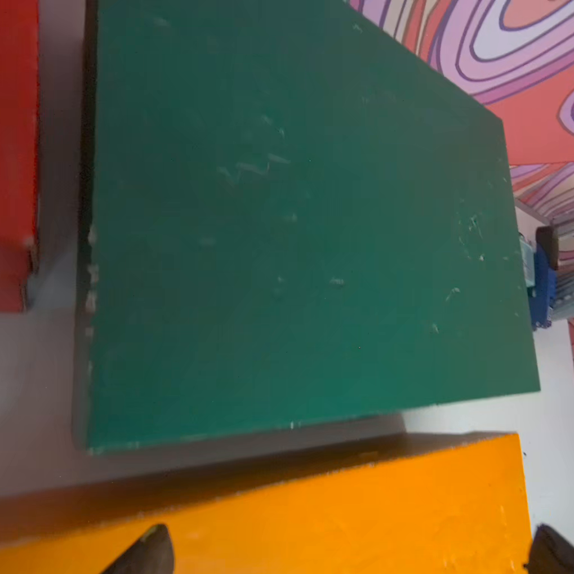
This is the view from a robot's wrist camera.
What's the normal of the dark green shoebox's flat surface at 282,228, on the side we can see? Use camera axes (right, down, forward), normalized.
(0.51, -0.25, -0.82)

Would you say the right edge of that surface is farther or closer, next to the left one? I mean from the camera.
Farther

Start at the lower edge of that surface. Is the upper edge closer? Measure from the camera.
No

